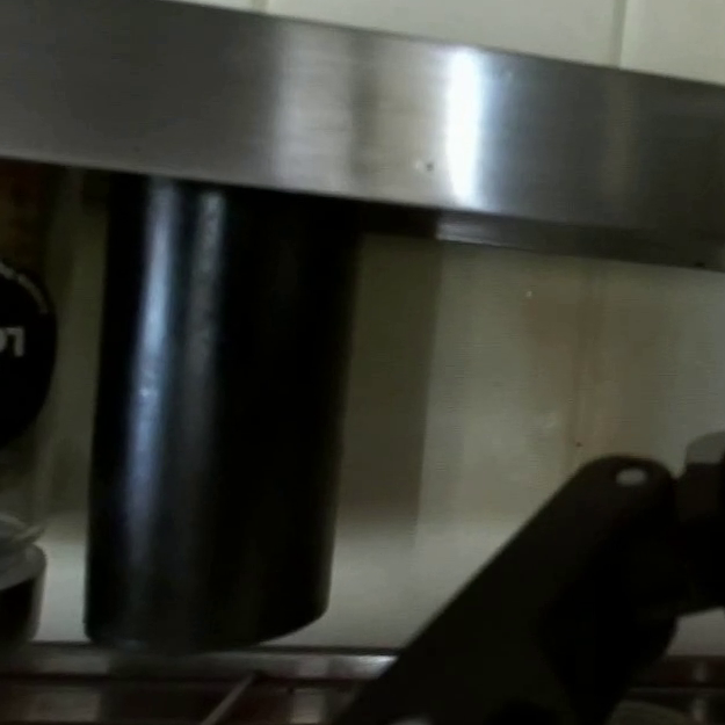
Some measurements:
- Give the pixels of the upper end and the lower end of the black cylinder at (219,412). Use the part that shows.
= (235,187) and (203,652)
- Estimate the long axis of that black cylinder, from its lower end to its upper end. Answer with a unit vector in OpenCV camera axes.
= [0.06, -0.99, -0.13]
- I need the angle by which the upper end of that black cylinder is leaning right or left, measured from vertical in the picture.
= right by 4°
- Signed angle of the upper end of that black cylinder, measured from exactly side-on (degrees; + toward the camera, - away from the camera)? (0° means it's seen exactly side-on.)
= 11
